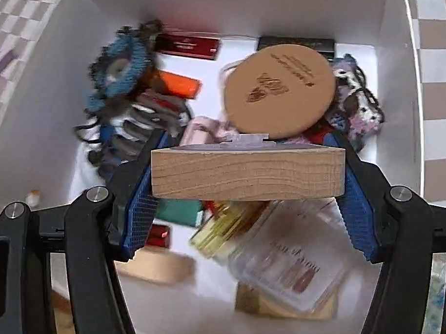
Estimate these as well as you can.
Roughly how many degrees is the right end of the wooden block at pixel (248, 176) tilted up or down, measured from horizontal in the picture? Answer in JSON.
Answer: {"direction": "none", "degrees": 0}
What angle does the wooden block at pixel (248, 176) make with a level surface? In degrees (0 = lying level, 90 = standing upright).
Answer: 6 degrees.
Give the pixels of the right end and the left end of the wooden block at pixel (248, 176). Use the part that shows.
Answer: (345, 171) and (151, 172)
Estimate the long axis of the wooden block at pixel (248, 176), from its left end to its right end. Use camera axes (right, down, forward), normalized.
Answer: (0.98, 0.01, -0.18)
